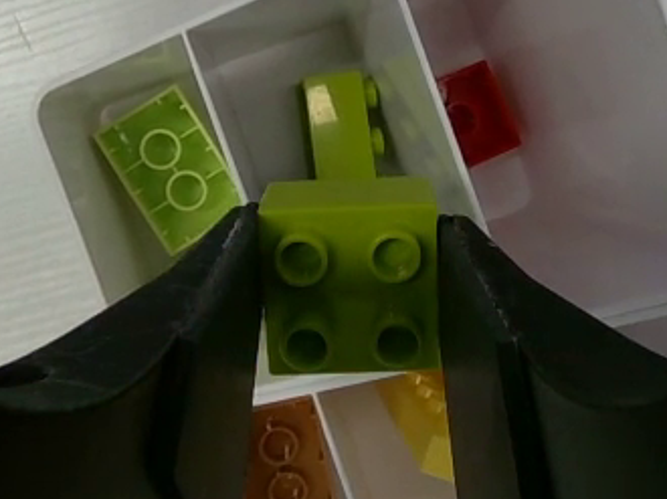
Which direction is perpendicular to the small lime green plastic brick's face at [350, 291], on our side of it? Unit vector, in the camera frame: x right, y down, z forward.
x=-0.04, y=0.35, z=-0.93
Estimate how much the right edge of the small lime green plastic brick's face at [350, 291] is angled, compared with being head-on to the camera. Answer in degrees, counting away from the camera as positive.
-1
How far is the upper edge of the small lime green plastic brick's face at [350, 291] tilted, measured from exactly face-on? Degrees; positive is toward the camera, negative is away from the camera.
24
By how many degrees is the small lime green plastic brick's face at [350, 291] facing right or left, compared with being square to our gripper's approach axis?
Left by 1°
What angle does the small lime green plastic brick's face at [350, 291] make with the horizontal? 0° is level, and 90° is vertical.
14°
